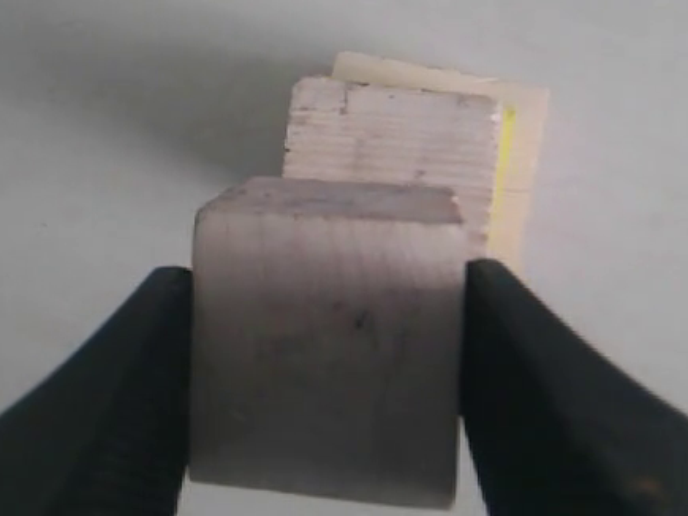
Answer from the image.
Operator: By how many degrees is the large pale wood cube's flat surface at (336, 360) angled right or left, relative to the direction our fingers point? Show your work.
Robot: Normal (right, down, forward): x=-0.05, y=0.19, z=-0.98
Fingers: x=-0.04, y=-0.52, z=0.85
Result: 6° left
